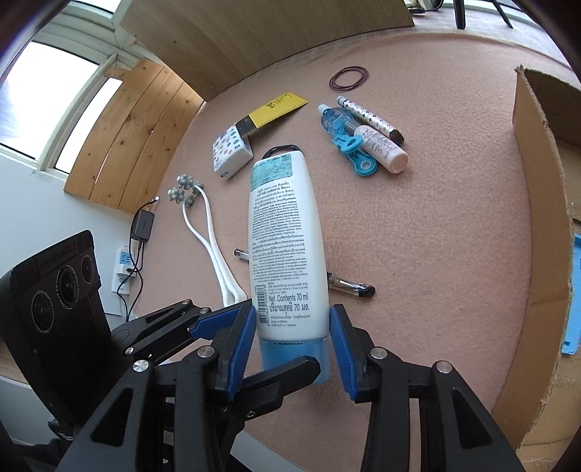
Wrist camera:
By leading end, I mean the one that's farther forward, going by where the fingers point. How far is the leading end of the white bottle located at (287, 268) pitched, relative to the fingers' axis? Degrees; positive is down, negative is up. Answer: -67
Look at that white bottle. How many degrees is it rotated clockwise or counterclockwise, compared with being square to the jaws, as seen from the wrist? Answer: counterclockwise by 5°
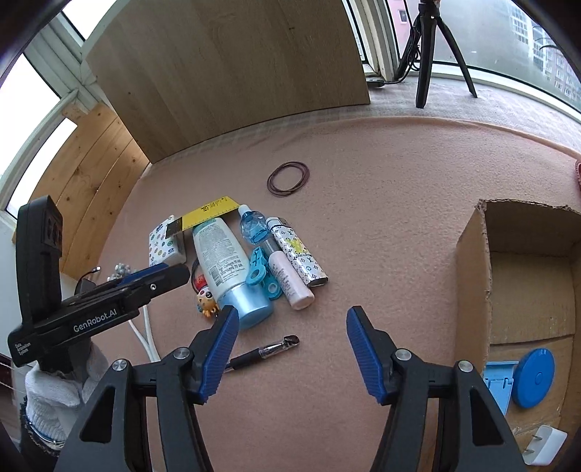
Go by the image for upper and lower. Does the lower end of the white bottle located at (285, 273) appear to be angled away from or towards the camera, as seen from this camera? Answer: towards the camera
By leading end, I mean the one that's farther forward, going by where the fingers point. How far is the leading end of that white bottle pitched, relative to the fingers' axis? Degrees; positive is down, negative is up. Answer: -32
